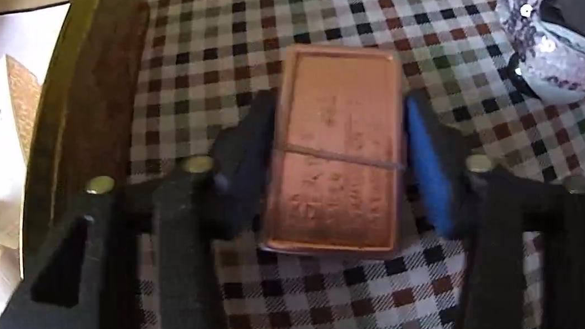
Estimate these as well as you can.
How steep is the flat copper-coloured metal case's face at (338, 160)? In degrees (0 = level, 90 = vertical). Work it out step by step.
Normal (right, down, forward): (-0.12, -0.11, -0.99)
Up: (-0.13, -0.21, -0.97)
Result: 6°.
